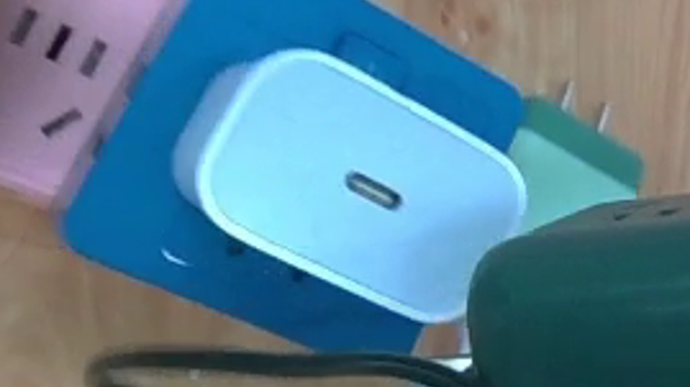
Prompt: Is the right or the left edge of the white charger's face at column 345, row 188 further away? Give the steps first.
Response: Normal (right, down, forward): [0.23, 0.02, -0.97]
Result: The right edge.

